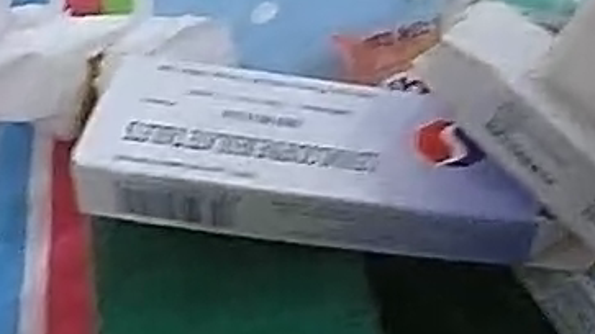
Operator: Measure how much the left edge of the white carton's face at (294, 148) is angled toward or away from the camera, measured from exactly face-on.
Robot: 1 deg toward the camera
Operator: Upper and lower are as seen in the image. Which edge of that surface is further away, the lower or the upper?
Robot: The upper edge
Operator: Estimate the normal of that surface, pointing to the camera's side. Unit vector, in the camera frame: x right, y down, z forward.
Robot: (0.01, -0.71, -0.70)
